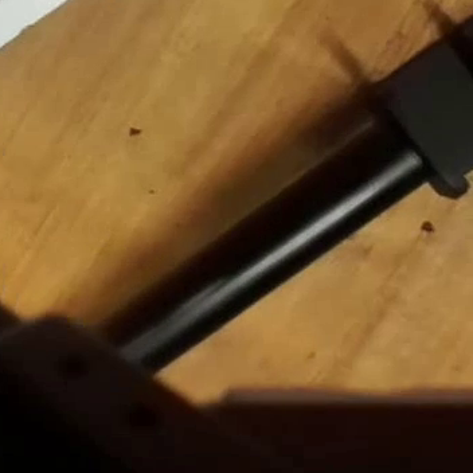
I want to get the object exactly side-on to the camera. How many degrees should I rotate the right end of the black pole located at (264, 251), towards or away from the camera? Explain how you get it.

Ends: right (409, 143); left (120, 358)
Axis, left to right (right, down, forward): (0.80, -0.60, -0.02)
Result: turn it away from the camera by 1°

